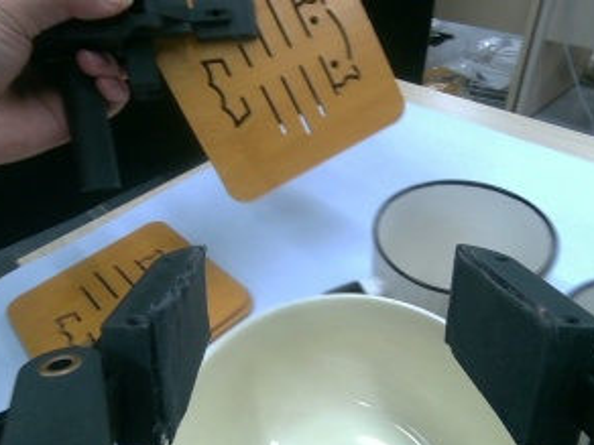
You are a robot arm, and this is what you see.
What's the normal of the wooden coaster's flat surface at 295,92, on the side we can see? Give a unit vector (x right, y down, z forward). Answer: (0.25, 0.05, -0.97)
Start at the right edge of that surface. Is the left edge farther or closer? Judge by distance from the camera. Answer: Closer.
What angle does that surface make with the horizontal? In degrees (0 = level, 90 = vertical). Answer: 56°.
